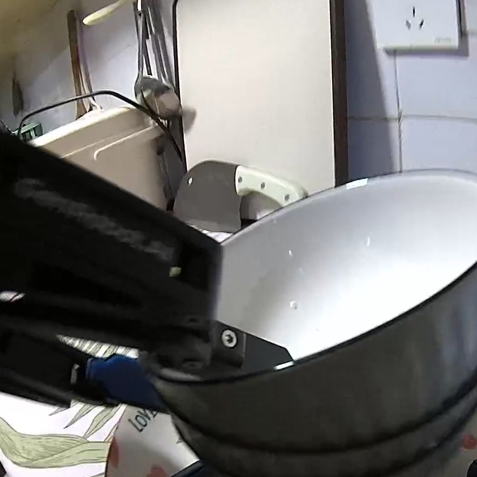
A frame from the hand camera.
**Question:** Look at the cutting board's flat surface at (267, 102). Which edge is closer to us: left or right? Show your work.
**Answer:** Normal (right, down, forward): x=-0.72, y=0.26, z=-0.64
Result: the right edge

